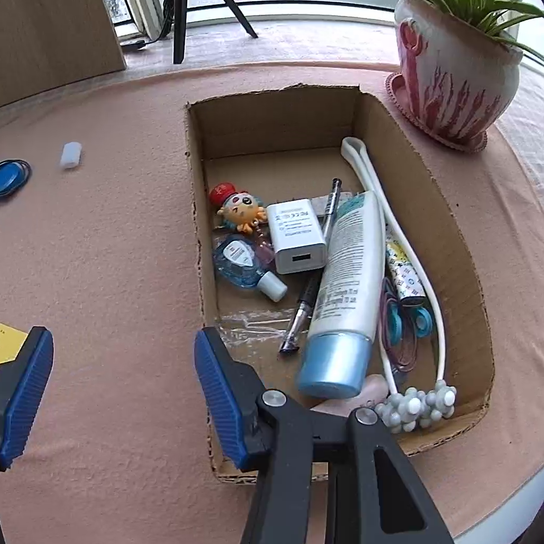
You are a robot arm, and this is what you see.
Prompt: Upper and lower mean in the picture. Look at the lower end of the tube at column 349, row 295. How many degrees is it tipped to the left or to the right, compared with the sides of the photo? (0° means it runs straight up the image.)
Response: Left by 11 deg.

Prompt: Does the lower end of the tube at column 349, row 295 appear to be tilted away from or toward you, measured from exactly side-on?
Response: Toward.

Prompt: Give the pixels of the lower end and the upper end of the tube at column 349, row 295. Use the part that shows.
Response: column 321, row 398 and column 361, row 189

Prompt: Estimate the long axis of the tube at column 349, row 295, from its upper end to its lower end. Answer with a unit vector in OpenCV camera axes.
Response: x=-0.27, y=0.81, z=-0.51

